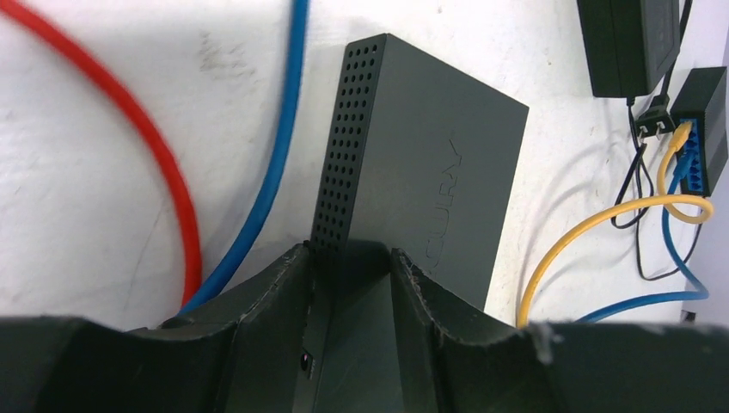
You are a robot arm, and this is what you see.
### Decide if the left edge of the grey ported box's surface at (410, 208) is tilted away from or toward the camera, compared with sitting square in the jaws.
Toward.

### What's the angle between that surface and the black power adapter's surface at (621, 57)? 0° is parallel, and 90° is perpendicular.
86 deg.

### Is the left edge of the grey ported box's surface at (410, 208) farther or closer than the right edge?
Closer.

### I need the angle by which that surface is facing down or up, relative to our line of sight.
13 deg down.

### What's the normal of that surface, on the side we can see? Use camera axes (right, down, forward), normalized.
x=0.56, y=0.17, z=-0.81

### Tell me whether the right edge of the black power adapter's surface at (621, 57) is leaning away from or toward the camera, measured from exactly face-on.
Toward.

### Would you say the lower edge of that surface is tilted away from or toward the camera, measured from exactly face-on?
Away.

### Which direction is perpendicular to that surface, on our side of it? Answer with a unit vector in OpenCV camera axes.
x=-0.63, y=0.67, z=-0.38

